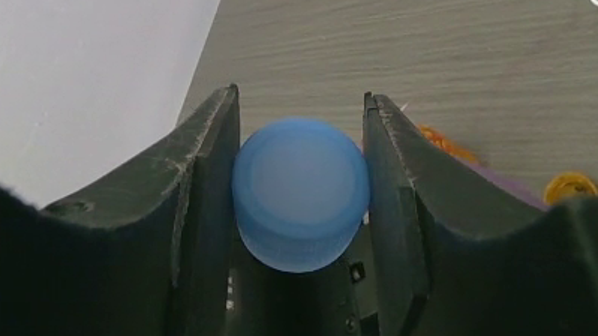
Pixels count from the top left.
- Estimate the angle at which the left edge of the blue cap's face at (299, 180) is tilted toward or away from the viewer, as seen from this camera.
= Toward the viewer by 6 degrees.
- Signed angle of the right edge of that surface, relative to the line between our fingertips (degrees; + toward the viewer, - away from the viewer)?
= -6
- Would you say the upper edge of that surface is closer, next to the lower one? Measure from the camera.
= No.
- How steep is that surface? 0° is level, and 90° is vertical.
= 49 degrees.
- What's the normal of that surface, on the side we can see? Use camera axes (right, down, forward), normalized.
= x=0.09, y=-0.44, z=-0.89
